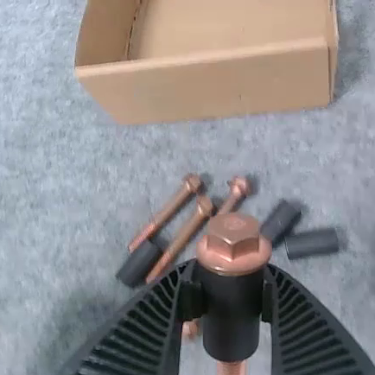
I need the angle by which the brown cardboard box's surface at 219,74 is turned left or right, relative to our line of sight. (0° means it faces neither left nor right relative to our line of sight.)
8° left
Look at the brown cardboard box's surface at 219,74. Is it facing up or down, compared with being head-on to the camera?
down
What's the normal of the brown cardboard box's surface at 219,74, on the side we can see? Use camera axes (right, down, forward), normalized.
x=-0.11, y=0.91, z=-0.39
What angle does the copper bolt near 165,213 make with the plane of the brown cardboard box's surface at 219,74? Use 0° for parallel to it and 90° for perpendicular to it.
48°
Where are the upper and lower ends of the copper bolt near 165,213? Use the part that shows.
199,177 and 129,251
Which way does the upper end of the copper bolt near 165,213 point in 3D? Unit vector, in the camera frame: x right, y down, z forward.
x=0.68, y=-0.73, z=-0.01
